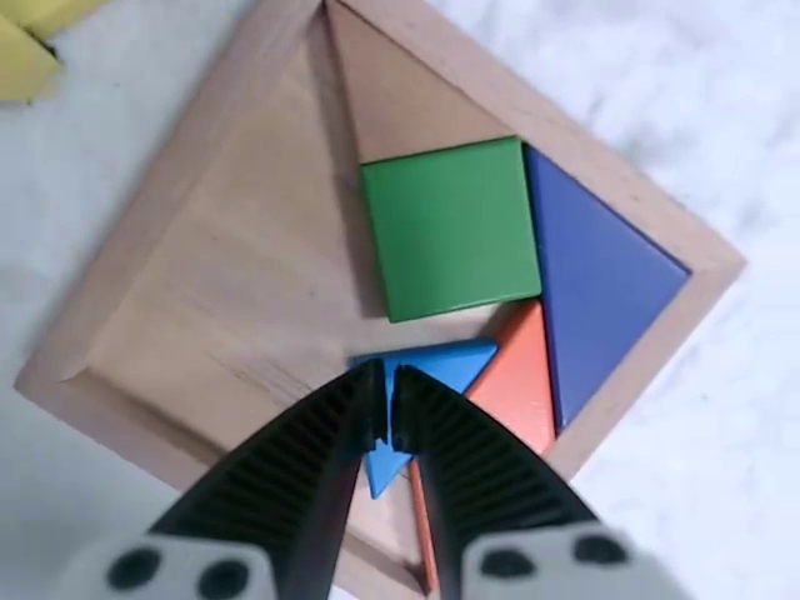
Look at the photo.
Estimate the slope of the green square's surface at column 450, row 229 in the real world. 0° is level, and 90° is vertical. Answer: 1 deg.
